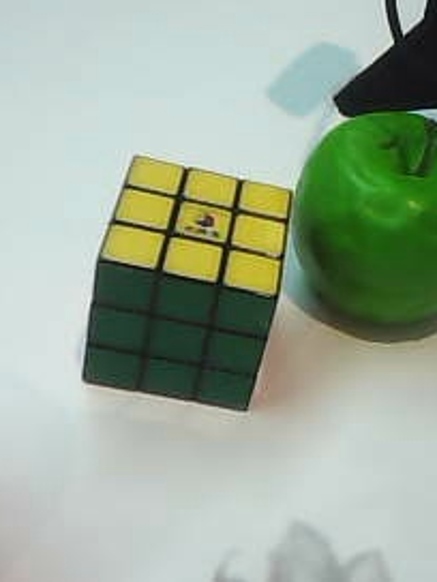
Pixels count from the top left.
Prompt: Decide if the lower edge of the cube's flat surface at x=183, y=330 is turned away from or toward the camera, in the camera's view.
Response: Away

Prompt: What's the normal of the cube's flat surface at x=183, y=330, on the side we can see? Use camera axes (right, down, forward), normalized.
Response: (-0.16, 0.65, -0.74)

